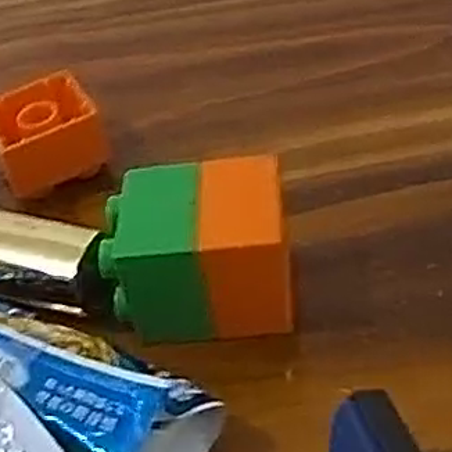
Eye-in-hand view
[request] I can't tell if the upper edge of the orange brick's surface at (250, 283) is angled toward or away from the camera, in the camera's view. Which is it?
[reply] toward the camera
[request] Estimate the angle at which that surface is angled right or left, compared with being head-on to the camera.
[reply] right by 1°
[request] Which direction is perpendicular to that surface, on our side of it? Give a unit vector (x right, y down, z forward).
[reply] (0.00, 0.67, -0.74)
